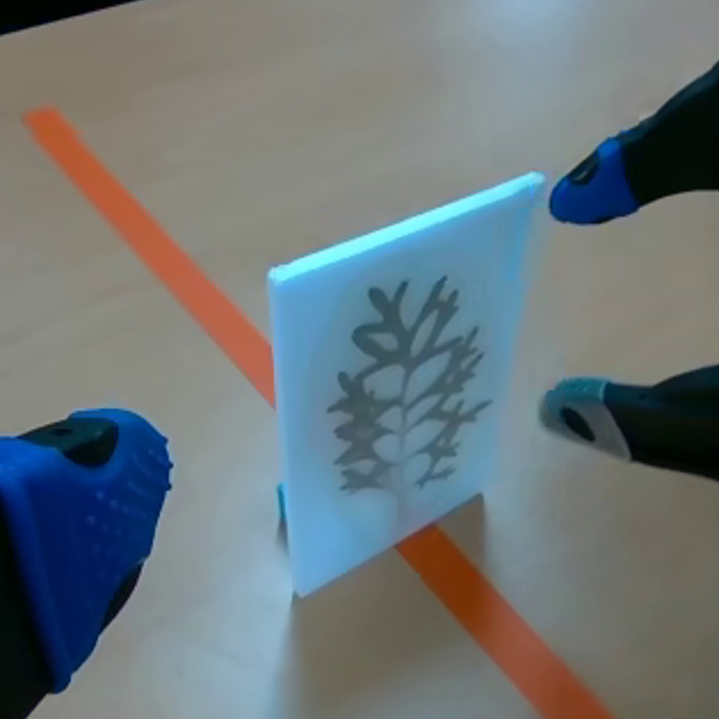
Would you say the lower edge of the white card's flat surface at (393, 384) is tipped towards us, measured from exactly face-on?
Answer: No
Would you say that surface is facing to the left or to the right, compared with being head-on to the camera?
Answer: Right
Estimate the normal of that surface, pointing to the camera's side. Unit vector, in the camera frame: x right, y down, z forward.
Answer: (0.55, 0.59, -0.59)
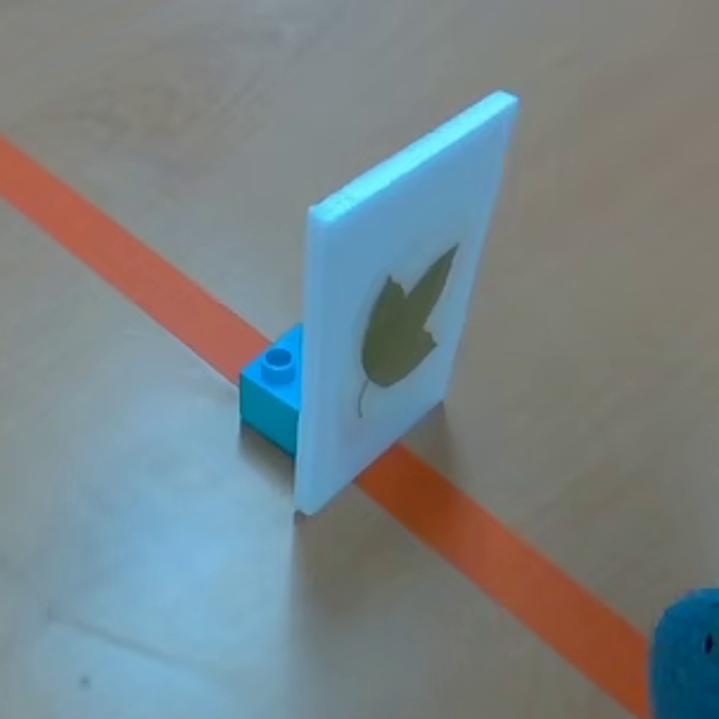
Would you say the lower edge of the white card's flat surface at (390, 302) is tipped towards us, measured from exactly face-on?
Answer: No
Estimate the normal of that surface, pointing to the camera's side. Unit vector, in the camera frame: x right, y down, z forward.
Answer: (0.75, 0.51, -0.42)
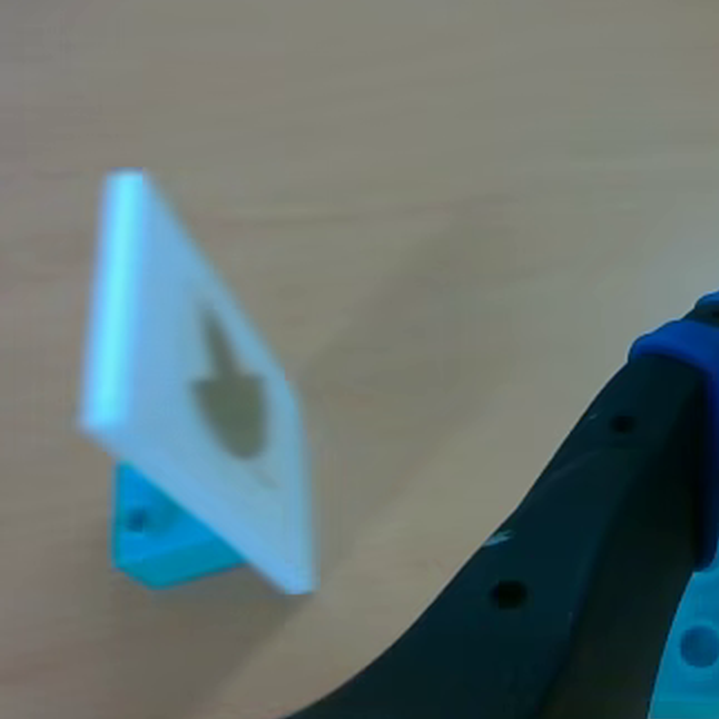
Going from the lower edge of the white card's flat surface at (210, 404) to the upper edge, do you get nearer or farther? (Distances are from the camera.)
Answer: Farther
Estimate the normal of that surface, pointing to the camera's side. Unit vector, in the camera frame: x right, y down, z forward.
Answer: (0.96, -0.22, -0.16)
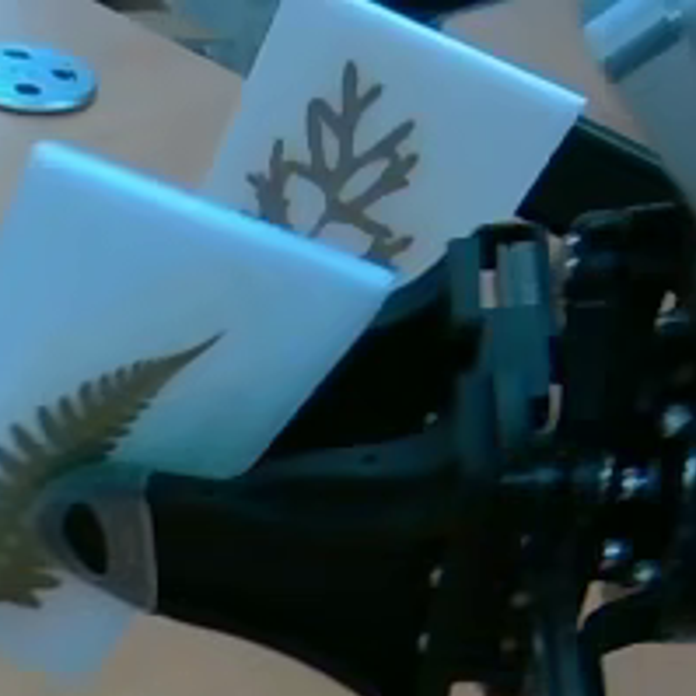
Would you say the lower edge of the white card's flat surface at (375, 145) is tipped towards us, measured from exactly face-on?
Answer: No
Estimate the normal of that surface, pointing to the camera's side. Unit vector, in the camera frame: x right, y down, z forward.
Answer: (-0.41, 0.30, -0.86)
